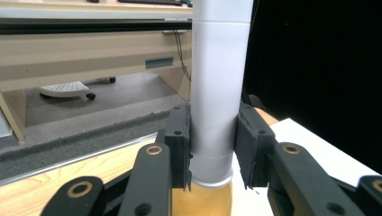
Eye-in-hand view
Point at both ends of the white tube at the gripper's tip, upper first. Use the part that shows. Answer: [222, 0] and [210, 187]
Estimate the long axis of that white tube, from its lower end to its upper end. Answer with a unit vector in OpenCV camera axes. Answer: (0.02, -0.93, -0.36)
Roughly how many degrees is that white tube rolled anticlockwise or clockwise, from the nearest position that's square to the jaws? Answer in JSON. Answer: {"direction": "clockwise", "degrees": 1}
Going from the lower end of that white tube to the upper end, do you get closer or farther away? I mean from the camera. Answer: Closer
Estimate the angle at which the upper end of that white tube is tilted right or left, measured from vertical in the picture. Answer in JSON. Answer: {"direction": "right", "degrees": 4}
